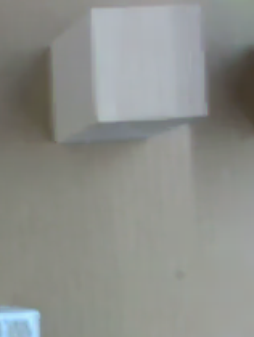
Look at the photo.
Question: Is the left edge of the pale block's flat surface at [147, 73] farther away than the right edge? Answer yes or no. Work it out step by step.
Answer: Normal (right, down, forward): [0.43, -0.14, -0.89]
Result: no

